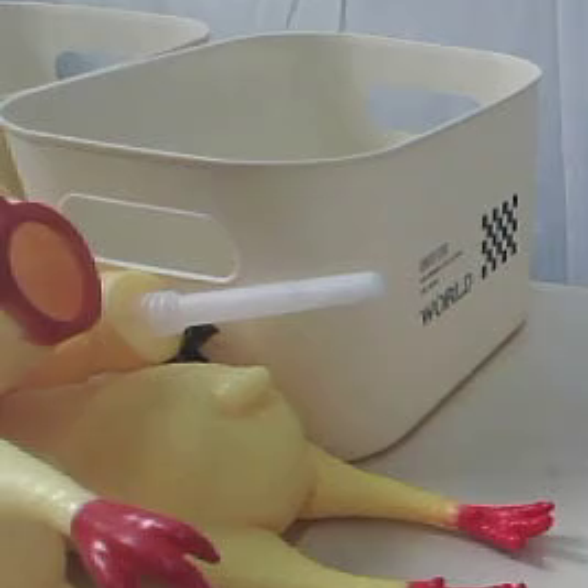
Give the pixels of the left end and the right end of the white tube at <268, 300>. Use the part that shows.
<143, 315> and <384, 285>
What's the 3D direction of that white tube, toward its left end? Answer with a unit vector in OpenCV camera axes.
[-0.92, 0.15, 0.35]
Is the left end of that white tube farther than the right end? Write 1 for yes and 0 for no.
1
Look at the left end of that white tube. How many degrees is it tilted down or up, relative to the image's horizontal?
7° down
